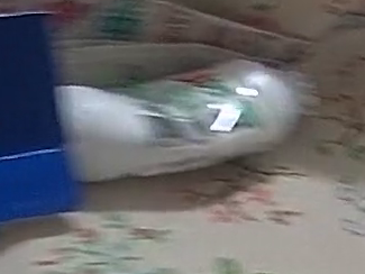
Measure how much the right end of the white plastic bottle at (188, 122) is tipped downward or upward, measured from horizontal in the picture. Upward by 14 degrees.
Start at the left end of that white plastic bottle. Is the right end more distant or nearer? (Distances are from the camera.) More distant.
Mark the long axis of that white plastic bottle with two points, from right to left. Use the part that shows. (306, 95) and (69, 152)
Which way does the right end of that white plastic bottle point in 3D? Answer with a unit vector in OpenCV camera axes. (0.83, -0.23, 0.50)
